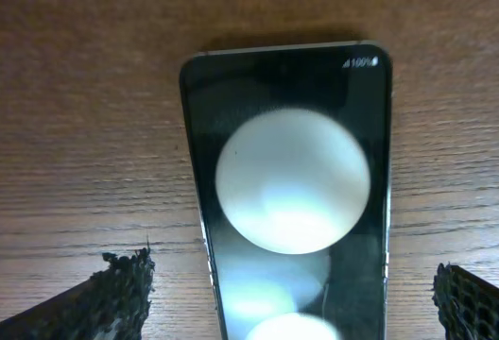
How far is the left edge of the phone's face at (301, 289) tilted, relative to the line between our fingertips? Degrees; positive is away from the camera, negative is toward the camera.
2
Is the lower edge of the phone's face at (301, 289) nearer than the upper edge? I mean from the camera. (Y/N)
N
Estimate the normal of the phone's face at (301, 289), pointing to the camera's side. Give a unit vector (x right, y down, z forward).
x=-0.19, y=0.32, z=-0.93
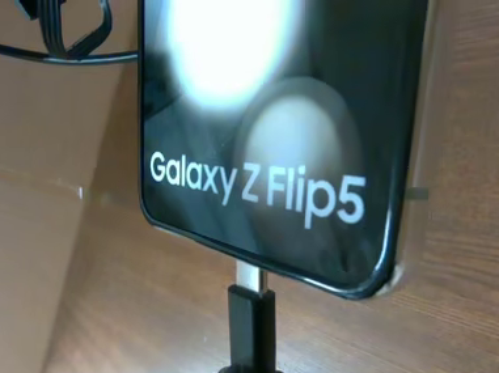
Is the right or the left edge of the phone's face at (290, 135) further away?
The left edge.
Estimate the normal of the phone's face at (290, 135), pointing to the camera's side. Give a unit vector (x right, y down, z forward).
x=-0.67, y=0.01, z=-0.74
